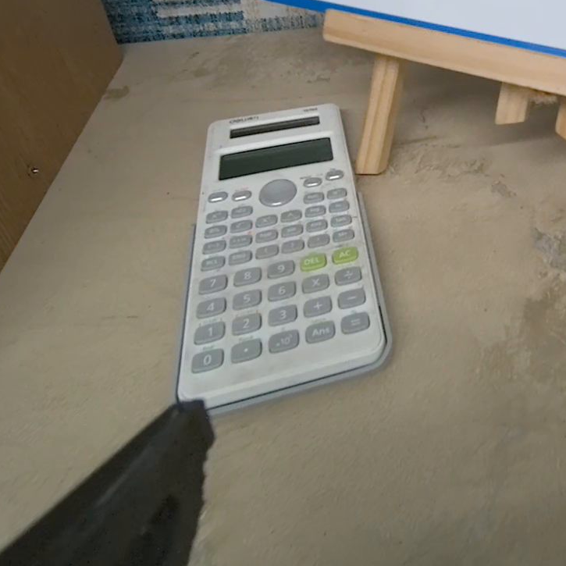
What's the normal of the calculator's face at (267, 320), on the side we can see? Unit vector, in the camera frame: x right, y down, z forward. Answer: (-0.18, -0.62, -0.76)
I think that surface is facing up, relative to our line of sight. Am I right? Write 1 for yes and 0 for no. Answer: 1
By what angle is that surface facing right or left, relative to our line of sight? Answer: 15° left
